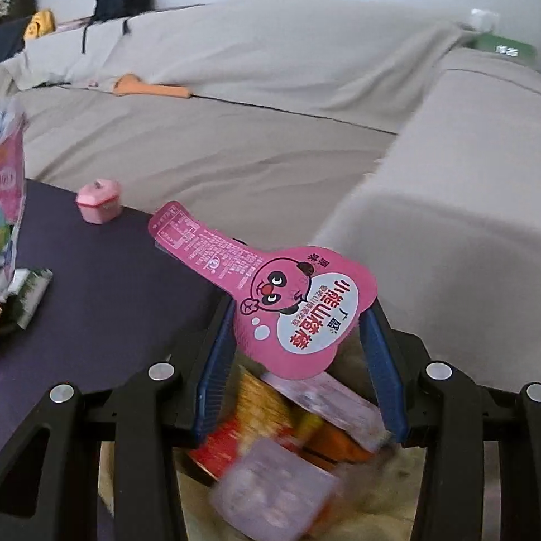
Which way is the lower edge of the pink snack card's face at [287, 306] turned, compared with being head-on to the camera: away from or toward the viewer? Toward.
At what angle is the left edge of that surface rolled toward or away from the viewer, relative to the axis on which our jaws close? Away by 7 degrees.
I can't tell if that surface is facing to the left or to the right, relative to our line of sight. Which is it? Left.
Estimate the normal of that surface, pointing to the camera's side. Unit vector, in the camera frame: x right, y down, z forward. x=-0.17, y=-0.61, z=-0.78
